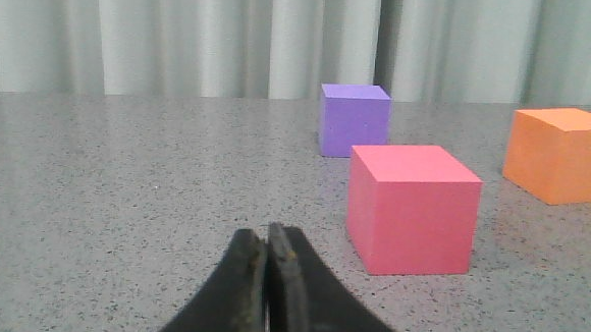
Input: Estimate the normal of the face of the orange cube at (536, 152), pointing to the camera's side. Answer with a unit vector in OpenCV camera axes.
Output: [-0.97, 0.06, -0.23]
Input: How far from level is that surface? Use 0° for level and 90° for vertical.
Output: 89 degrees.
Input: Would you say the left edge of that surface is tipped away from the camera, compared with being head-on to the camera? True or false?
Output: True.
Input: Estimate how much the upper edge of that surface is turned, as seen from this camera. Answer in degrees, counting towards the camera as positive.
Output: 5
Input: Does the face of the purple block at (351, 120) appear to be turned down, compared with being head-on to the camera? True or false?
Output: True.
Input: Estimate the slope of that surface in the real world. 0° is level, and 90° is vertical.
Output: 89 degrees.
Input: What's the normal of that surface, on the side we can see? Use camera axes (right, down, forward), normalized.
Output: [0.04, 0.38, -0.92]
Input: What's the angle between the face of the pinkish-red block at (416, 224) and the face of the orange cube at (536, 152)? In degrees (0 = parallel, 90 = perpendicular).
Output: 83 degrees.
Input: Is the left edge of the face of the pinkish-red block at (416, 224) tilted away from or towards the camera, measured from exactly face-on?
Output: Towards.
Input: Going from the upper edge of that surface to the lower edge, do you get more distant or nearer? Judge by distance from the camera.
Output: More distant.
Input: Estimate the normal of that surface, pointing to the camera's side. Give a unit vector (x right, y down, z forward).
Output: [0.11, 0.38, -0.92]
